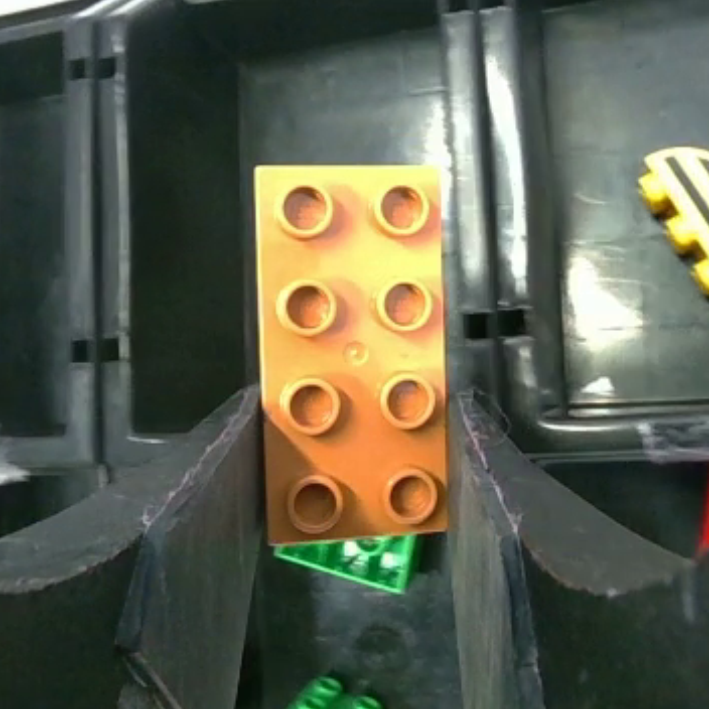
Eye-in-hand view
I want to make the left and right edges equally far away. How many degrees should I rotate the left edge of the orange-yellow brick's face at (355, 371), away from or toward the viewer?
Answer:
turn it 4° away from the viewer
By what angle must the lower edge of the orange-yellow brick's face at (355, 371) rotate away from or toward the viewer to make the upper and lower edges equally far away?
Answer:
turn it 5° toward the viewer
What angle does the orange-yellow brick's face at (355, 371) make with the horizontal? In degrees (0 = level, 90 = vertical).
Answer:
23°
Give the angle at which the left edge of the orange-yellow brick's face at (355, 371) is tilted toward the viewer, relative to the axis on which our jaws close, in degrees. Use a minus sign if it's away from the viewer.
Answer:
7
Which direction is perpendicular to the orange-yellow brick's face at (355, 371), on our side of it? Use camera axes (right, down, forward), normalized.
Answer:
[0.07, 0.06, -1.00]
